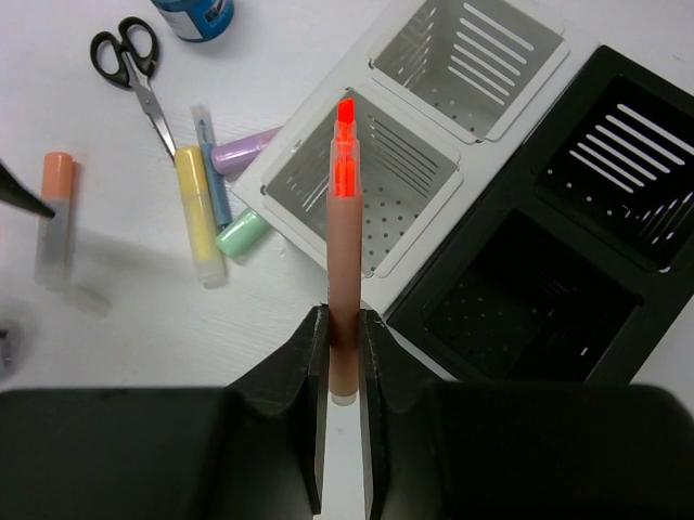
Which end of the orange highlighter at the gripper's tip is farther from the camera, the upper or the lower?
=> The lower end
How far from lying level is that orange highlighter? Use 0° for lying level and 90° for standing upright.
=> 29°
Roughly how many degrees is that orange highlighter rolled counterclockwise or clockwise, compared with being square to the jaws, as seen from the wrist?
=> Clockwise by 1°
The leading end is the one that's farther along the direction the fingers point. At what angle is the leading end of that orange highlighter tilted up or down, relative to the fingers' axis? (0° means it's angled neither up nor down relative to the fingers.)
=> Up by 62°
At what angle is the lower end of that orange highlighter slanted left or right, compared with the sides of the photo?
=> Left by 1°
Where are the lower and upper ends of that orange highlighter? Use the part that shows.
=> [343, 404] and [346, 99]
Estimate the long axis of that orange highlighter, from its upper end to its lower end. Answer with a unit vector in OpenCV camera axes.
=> x=-0.01, y=0.93, z=0.36
